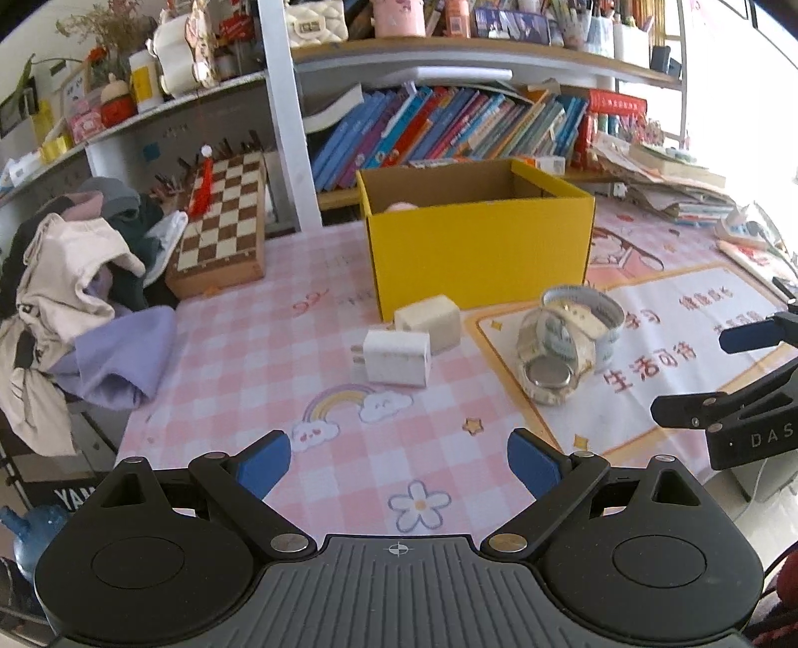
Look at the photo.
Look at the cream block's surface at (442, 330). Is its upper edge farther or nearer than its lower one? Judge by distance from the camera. Nearer
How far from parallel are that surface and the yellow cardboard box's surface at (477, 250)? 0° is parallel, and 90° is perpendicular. 19 deg
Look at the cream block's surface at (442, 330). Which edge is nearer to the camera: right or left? Left
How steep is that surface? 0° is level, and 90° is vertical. 86 deg
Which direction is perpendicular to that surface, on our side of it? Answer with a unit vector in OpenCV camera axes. x=0.44, y=0.43, z=-0.79
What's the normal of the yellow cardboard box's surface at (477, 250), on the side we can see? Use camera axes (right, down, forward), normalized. x=0.15, y=0.58, z=-0.80
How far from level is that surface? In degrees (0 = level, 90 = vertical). 90 deg
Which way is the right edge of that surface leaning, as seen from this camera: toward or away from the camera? Away
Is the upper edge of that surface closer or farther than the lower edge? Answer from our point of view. Closer
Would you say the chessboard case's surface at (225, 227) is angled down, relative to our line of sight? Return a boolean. False
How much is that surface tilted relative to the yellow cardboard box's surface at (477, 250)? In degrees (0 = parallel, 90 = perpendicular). 65 deg
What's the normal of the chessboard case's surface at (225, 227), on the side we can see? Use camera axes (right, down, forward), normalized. x=0.01, y=-0.49, z=-0.87
